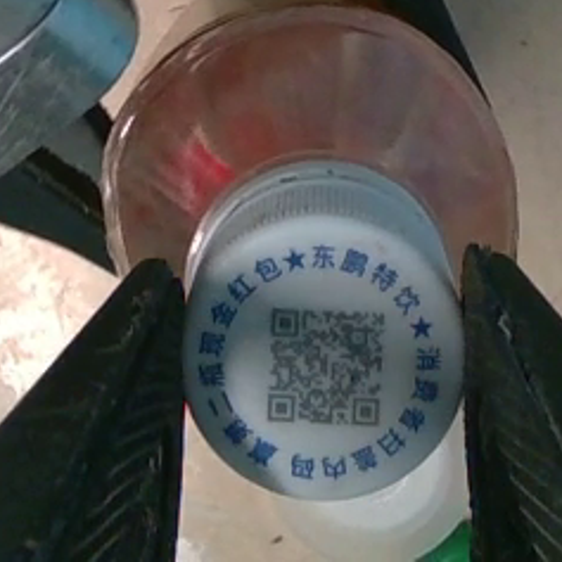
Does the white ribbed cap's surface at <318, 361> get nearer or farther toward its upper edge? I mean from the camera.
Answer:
Nearer
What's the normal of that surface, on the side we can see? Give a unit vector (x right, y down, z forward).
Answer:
(-0.03, 0.37, -0.93)
